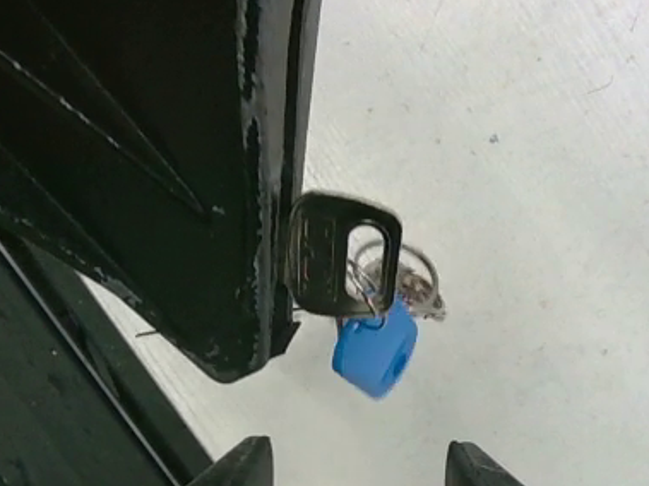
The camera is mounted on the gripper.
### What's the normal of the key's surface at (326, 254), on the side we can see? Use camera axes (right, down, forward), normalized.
x=-0.18, y=0.46, z=-0.87

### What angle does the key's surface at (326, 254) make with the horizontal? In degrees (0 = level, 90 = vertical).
40 degrees

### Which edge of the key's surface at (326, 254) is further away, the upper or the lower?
The lower edge

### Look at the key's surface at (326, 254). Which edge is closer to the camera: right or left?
The right edge

